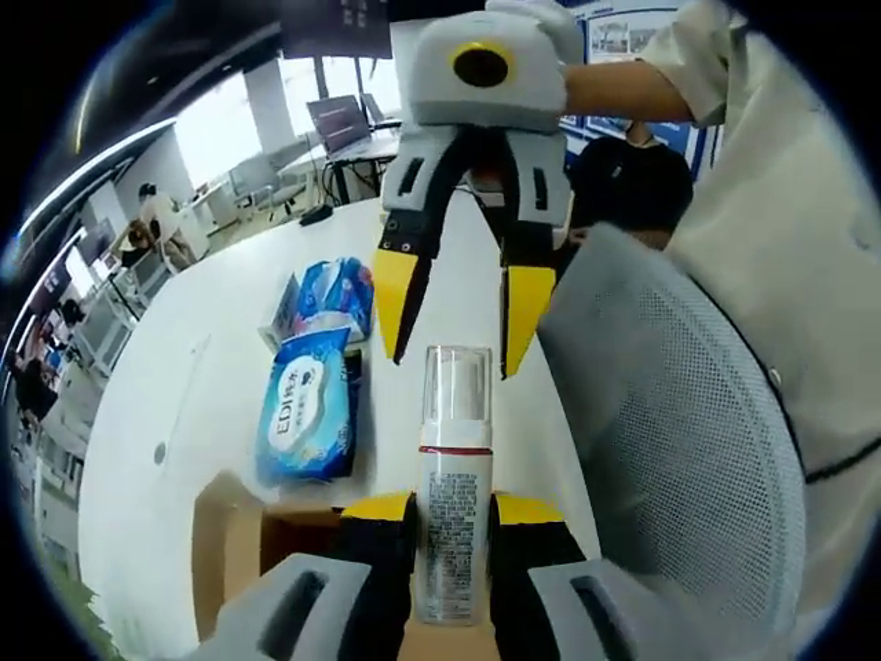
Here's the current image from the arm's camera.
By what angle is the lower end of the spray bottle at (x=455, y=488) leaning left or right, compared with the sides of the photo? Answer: left by 1°
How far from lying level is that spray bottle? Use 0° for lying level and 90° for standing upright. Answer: 17°
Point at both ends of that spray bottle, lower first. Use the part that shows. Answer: (x=451, y=625) and (x=458, y=346)
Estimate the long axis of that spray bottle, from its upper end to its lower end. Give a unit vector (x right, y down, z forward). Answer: [-0.04, 0.90, -0.43]
